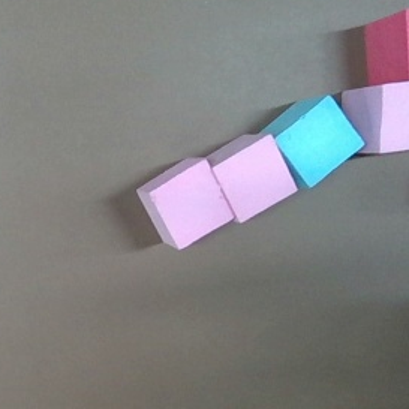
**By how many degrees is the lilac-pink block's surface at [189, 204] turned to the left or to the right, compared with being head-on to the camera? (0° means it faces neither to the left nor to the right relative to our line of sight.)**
18° to the right

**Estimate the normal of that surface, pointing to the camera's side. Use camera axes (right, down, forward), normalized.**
(0.32, 0.08, -0.94)

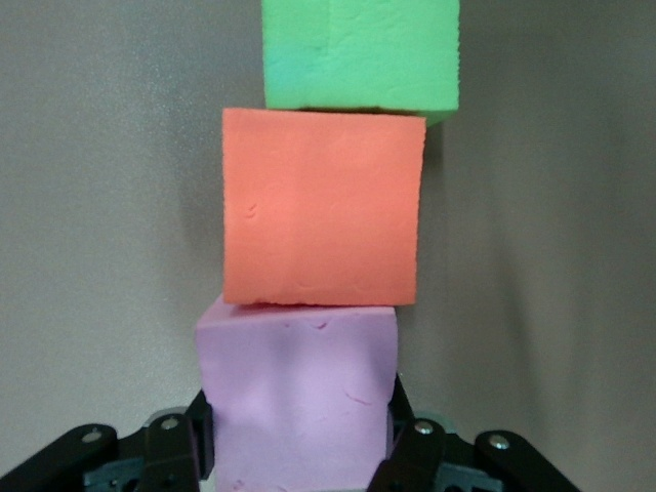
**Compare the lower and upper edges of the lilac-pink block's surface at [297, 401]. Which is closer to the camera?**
The upper edge

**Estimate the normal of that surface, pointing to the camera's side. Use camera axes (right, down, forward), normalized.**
(0.06, 0.12, -0.99)

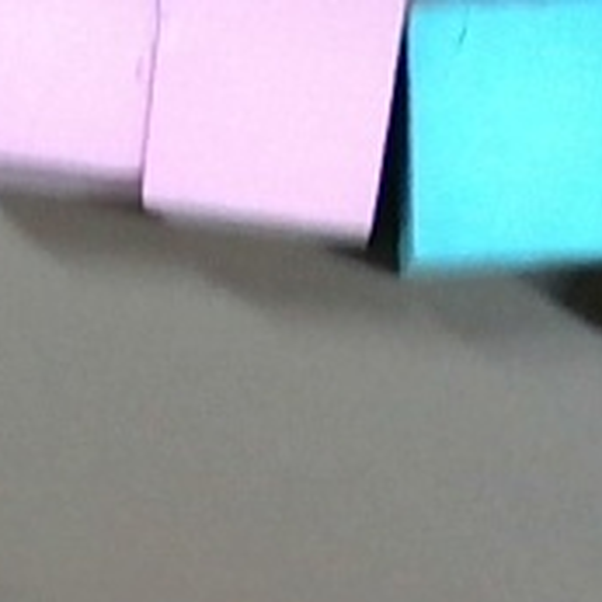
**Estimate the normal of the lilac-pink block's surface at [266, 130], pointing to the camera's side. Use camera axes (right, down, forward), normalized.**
(-0.01, -0.04, -1.00)

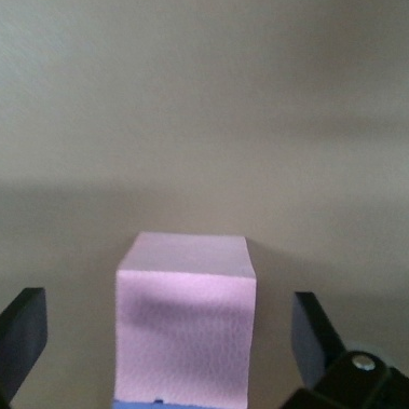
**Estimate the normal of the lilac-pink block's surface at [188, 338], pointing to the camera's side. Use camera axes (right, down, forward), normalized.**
(-0.03, 0.17, -0.99)

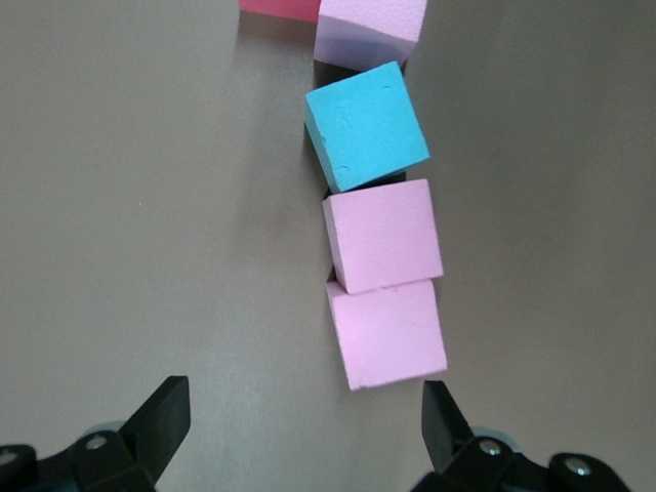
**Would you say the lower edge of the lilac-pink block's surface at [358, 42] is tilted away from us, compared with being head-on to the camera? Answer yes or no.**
Yes

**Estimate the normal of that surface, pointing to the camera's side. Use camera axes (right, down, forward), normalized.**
(-0.23, 0.97, 0.02)

